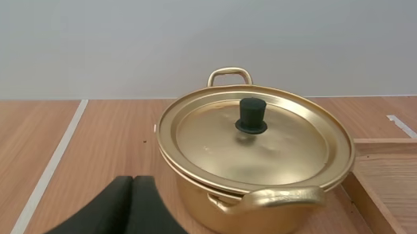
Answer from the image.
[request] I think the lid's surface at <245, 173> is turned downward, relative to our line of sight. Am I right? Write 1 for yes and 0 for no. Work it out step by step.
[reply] Normal (right, down, forward): [0.03, -0.85, -0.53]
Result: 0
